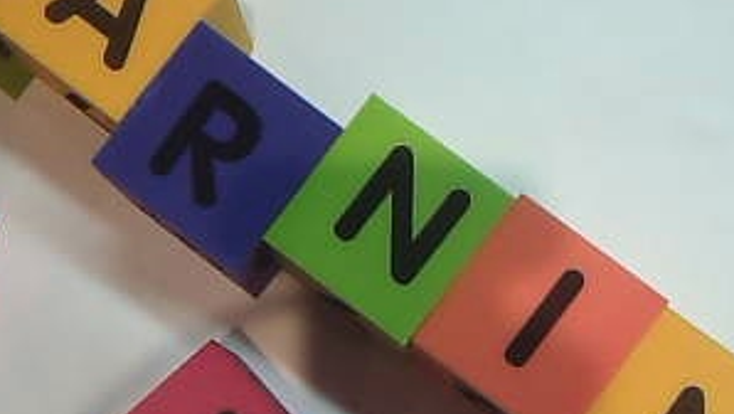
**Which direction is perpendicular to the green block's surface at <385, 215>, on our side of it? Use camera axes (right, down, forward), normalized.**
(-0.03, -0.22, -0.98)

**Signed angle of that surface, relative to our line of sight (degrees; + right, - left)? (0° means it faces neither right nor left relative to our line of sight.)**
-1

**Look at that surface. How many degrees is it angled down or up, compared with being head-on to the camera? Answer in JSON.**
{"direction": "up", "degrees": 12}

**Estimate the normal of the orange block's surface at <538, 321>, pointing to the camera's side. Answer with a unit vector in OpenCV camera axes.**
(-0.03, -0.21, -0.98)

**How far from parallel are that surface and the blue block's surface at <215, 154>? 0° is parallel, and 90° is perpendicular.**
0 degrees

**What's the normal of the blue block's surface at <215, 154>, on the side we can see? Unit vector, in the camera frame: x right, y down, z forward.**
(-0.03, -0.21, -0.98)

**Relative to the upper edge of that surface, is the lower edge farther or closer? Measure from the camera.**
closer

